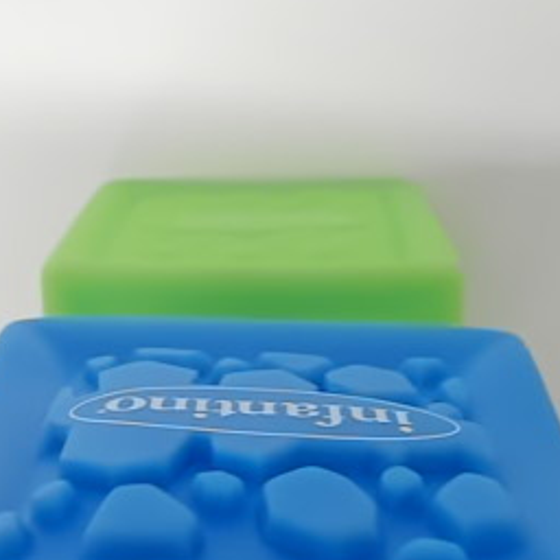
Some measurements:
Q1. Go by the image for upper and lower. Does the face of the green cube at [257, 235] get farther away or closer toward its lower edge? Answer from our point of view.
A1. Closer.

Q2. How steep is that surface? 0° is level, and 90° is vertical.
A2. 87 degrees.

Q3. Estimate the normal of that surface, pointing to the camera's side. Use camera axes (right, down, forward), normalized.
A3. [0.01, -0.95, -0.31]

